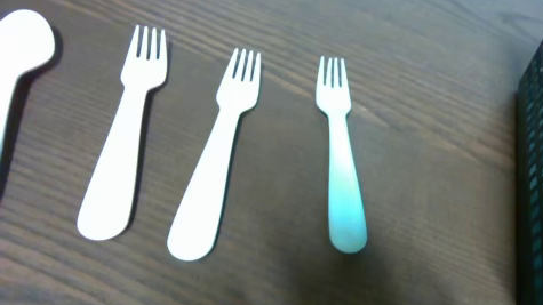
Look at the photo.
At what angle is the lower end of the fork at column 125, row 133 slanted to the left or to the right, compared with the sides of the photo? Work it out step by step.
Ends: lower column 98, row 240; upper column 153, row 25
Result: 14 degrees left.

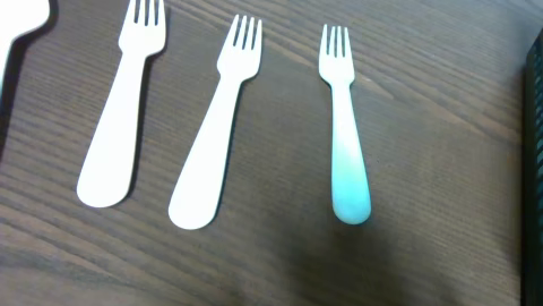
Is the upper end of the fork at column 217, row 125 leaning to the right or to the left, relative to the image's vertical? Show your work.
Ends: upper column 249, row 16; lower column 187, row 229
Result: Right.

